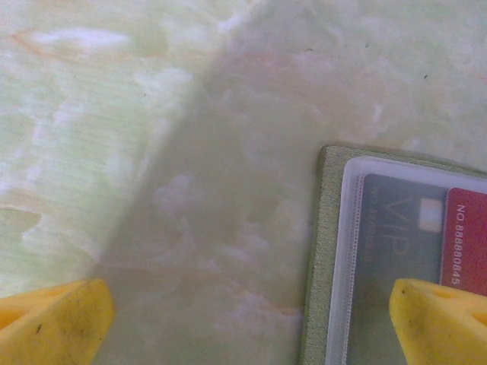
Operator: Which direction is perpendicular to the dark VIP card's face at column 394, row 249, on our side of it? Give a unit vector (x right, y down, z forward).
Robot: [0.07, -0.13, -0.99]
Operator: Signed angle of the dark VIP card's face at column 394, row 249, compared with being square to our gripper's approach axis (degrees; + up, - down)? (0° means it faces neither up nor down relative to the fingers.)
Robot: 37
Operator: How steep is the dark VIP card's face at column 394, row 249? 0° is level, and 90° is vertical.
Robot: 6°
